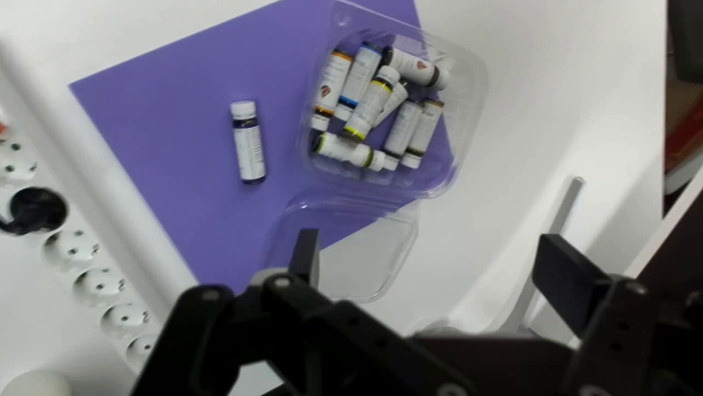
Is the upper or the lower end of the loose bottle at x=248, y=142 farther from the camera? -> lower
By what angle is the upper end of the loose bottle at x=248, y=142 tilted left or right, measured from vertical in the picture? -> 8 degrees left
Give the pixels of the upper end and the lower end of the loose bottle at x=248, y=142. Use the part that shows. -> x=241, y=101 and x=254, y=183
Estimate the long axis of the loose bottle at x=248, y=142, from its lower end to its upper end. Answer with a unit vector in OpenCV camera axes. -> (-0.05, -0.93, -0.36)
